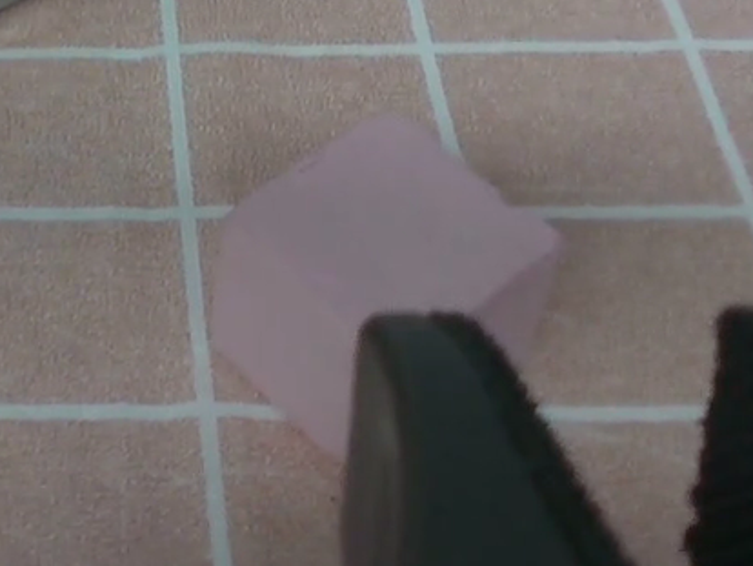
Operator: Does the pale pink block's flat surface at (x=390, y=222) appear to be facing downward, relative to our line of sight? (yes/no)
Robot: No
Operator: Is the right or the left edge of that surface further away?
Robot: Right
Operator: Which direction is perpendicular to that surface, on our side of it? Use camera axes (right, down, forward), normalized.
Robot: [0.15, -0.60, -0.78]
